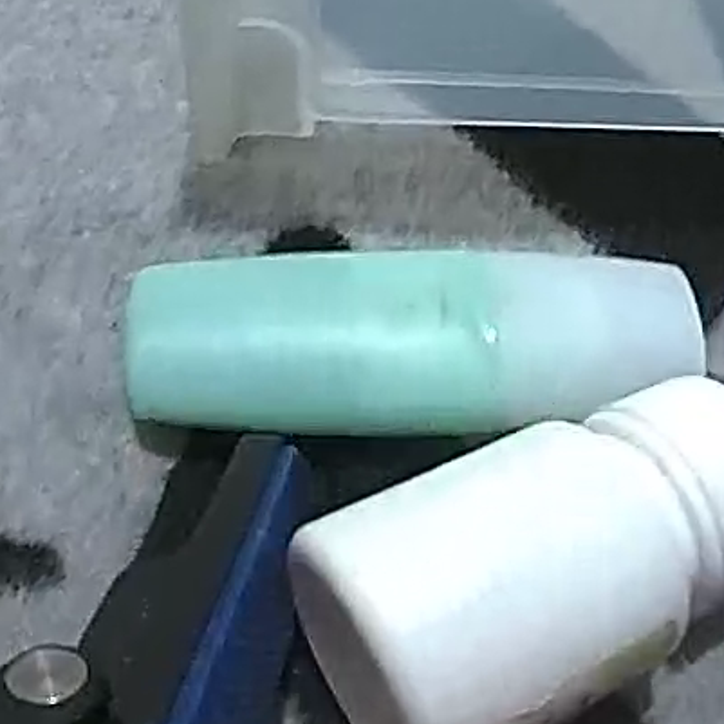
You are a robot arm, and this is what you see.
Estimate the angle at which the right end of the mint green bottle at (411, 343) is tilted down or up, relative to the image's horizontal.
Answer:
Up by 3°.
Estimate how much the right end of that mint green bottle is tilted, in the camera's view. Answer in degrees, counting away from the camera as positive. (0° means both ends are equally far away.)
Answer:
5
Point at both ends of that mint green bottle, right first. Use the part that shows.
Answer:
(700, 326) and (122, 353)
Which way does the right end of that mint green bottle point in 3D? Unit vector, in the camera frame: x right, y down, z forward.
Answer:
x=1.00, y=-0.05, z=0.04
